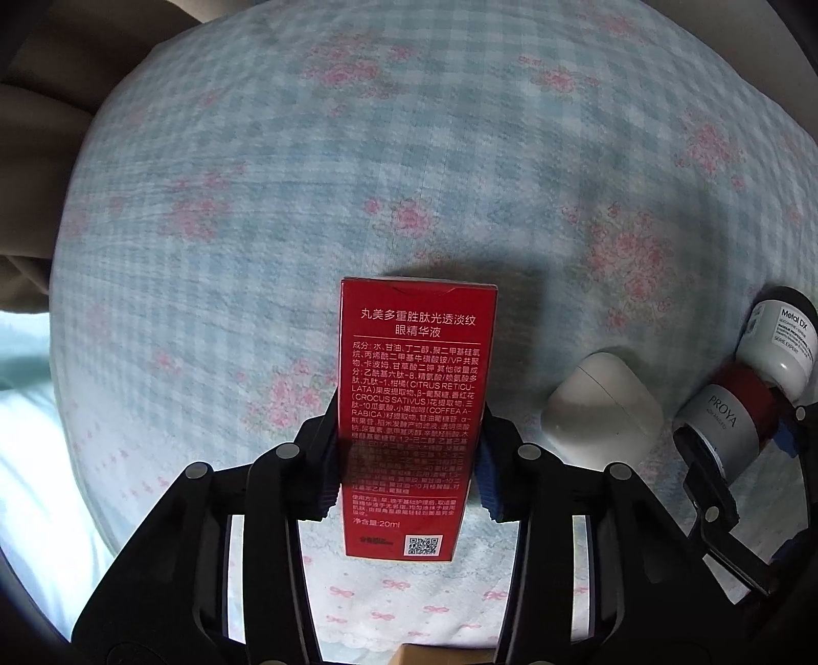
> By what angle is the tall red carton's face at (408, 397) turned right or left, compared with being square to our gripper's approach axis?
1 degree left.
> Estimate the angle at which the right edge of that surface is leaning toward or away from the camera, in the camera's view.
0 degrees.
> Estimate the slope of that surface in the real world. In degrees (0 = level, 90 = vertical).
10 degrees.
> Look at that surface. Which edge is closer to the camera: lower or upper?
Upper.
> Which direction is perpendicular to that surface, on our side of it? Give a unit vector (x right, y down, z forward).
[0.00, 0.21, -0.98]
